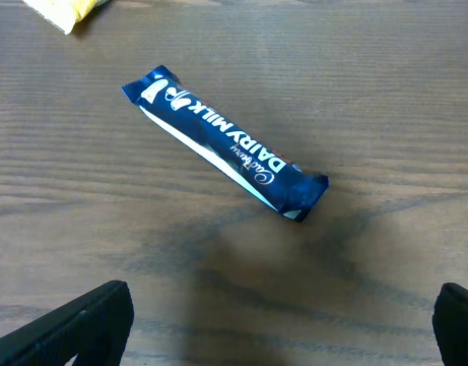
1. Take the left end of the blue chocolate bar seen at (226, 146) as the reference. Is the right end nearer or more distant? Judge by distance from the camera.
Nearer
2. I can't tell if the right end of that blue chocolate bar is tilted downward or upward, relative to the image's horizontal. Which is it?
Downward
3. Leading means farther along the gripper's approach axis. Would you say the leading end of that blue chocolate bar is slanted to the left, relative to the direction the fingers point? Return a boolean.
True
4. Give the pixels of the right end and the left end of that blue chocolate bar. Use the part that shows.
(311, 209) and (131, 75)
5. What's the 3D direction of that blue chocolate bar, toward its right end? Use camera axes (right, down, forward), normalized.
[0.74, 0.58, -0.34]
